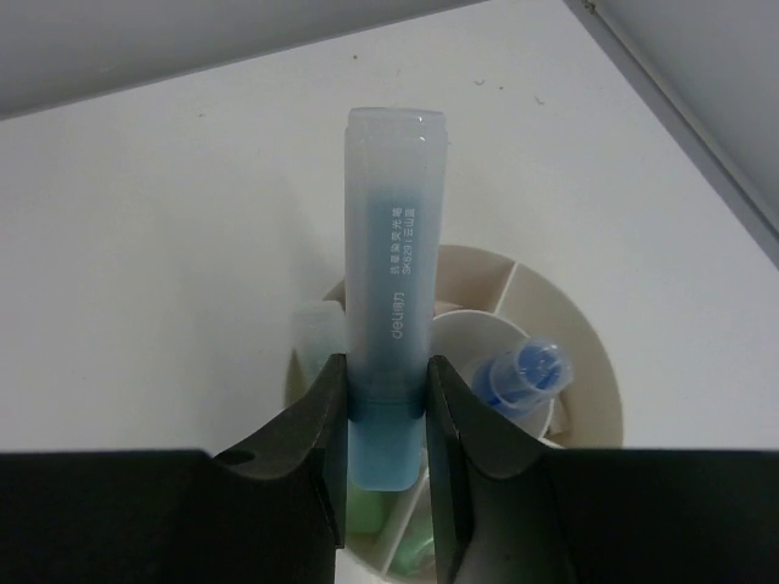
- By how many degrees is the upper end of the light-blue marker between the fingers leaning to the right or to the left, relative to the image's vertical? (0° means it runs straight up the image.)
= 2° right
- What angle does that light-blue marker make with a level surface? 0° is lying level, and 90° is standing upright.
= 45°
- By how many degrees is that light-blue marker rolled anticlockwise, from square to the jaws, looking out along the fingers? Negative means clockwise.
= -2
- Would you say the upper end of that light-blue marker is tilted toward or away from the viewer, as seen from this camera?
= Toward
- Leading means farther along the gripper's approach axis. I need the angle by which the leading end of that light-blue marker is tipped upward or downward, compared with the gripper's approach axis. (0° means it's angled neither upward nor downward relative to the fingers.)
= 64° up
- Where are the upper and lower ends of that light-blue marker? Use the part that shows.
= [396, 109] and [385, 490]
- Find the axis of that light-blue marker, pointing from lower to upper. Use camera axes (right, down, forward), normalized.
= x=0.03, y=-0.92, z=-0.38
